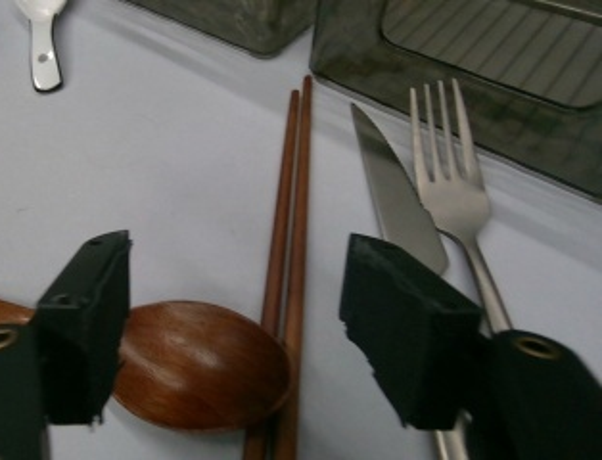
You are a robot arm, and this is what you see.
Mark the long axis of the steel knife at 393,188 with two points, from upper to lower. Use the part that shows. 353,103 and 434,277
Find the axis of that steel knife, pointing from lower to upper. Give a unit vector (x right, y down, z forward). [-0.21, -0.81, 0.55]
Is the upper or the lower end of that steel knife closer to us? the lower end
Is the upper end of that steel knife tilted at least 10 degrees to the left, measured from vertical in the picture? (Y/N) Y
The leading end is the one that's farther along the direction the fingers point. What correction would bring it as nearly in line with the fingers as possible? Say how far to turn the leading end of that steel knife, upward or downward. turn it downward by 36 degrees
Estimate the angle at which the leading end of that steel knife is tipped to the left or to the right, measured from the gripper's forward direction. to the left by 5 degrees
